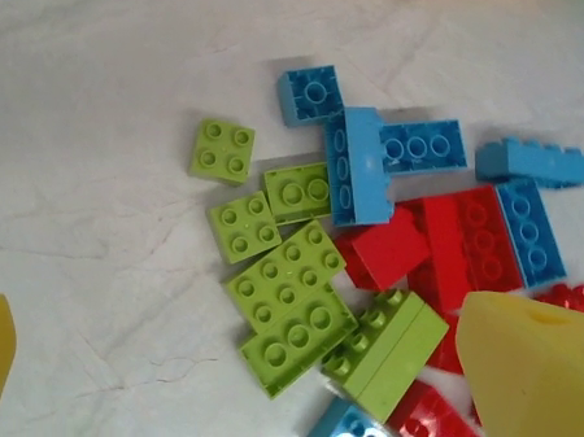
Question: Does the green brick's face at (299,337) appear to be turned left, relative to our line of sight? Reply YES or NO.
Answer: NO

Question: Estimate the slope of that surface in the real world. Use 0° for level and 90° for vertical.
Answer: 0 degrees

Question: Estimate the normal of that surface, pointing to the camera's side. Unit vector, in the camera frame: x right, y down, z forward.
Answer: [0.32, -0.07, -0.94]

